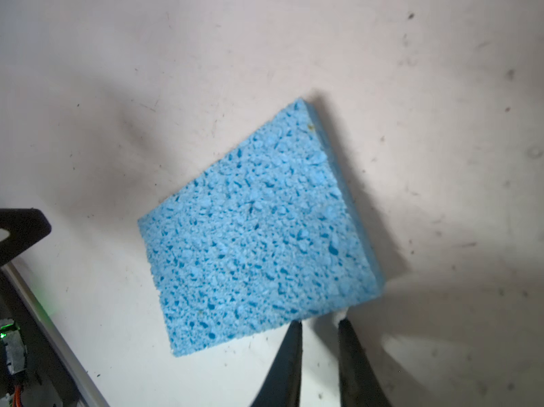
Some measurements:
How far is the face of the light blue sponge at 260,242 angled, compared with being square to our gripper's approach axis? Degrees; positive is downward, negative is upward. -25
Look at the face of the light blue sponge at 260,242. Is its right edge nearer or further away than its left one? Nearer
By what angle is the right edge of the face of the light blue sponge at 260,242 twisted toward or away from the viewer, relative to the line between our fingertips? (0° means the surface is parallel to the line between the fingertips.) Toward by 24°
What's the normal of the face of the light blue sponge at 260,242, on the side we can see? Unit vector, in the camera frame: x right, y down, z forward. (-0.58, 0.05, -0.81)
